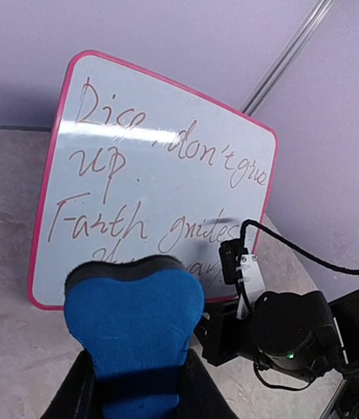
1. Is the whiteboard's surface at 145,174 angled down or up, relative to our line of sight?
Down
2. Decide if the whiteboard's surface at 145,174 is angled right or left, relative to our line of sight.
Right
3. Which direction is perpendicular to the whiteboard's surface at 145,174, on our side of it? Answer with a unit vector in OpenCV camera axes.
(0.59, 0.22, -0.78)
